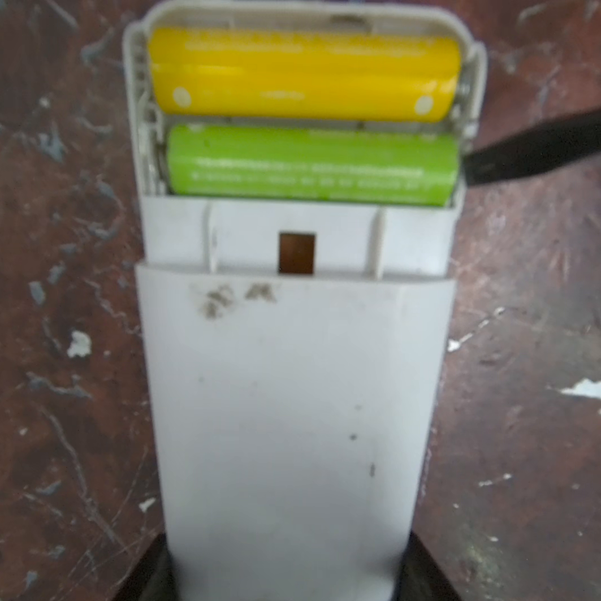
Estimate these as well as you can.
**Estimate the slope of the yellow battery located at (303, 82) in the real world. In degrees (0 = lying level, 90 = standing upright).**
1 degree

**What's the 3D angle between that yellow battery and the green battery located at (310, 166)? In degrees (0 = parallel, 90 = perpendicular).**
3 degrees

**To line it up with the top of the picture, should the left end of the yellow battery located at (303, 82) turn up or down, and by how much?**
turn it down by 5 degrees

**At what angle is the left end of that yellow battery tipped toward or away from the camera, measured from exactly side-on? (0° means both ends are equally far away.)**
toward by 1 degree

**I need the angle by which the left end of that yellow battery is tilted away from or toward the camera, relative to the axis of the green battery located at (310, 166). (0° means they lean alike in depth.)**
0 degrees

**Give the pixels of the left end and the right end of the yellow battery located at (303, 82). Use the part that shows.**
(150, 68) and (454, 96)

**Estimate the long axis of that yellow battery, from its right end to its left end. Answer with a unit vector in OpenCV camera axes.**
[-1.00, -0.07, -0.04]

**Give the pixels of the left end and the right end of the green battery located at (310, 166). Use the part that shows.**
(166, 162) and (457, 171)

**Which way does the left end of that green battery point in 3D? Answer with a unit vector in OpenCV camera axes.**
[-1.00, -0.03, -0.02]

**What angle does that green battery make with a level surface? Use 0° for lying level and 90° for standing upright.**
0 degrees

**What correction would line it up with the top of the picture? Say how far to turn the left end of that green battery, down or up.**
turn it down by 2 degrees

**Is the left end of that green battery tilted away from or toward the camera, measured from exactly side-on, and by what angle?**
toward by 2 degrees

